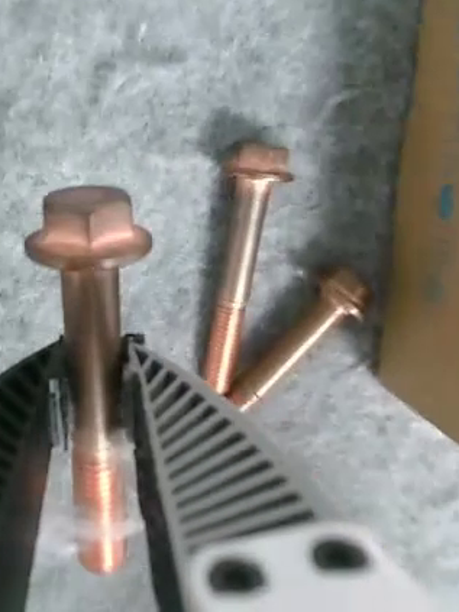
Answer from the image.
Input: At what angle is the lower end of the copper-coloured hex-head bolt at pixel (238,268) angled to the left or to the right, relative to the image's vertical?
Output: left by 11 deg
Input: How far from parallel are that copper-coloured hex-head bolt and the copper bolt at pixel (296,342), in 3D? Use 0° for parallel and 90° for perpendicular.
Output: 32 deg
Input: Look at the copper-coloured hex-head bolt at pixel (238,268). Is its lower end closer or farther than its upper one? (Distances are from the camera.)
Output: farther
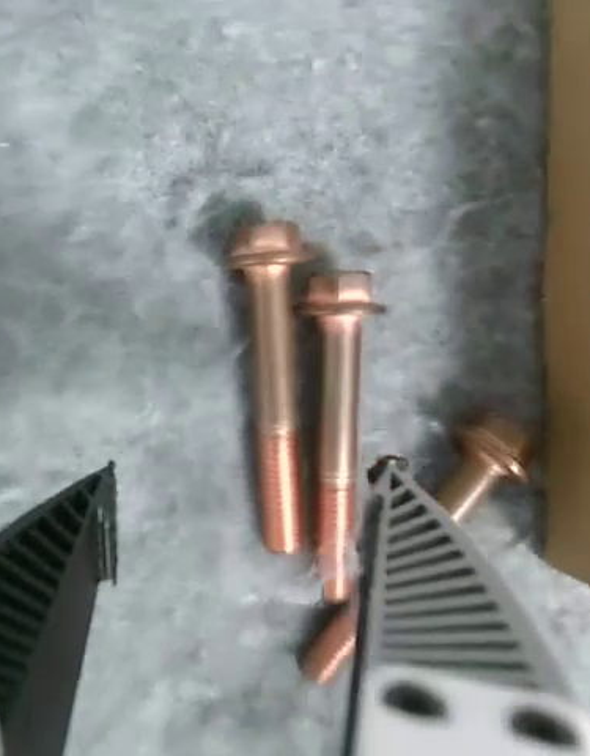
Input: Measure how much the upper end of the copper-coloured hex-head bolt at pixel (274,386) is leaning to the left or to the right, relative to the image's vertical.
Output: left by 4 deg
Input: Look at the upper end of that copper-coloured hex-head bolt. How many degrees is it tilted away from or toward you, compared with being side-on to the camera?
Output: toward by 7 deg
